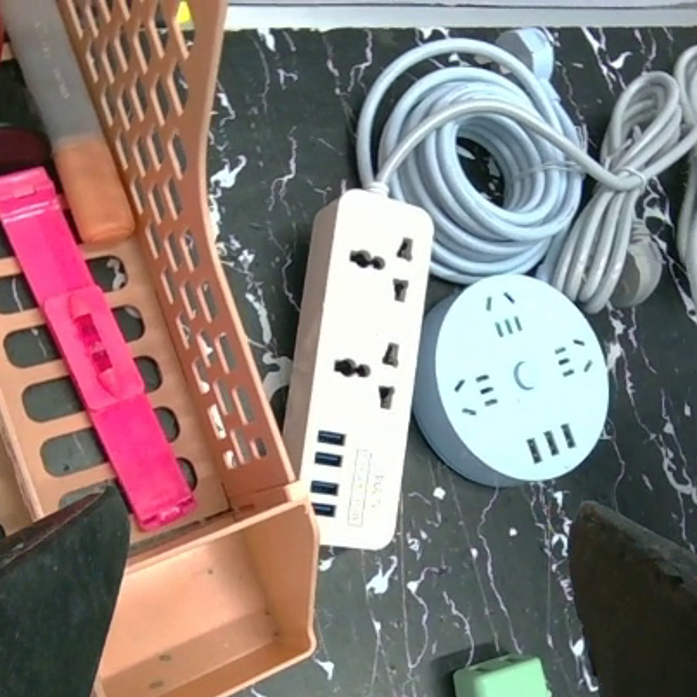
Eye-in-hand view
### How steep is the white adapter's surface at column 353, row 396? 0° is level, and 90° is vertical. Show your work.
Normal (right, down, forward): [0.38, -0.12, -0.92]
Up: [0.40, -0.24, -0.88]
Result: 7°.

